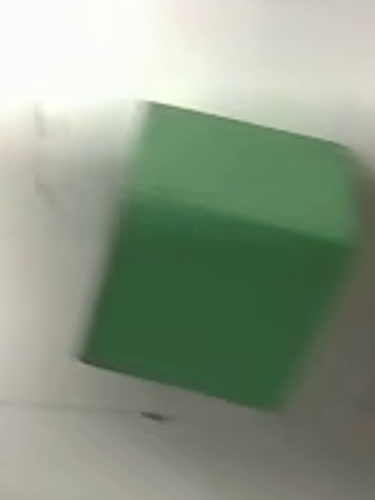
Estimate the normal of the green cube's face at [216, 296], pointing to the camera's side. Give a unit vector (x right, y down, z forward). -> [-0.06, 0.47, -0.88]
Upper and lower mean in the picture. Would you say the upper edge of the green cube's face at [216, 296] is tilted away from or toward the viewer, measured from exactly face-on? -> toward the viewer
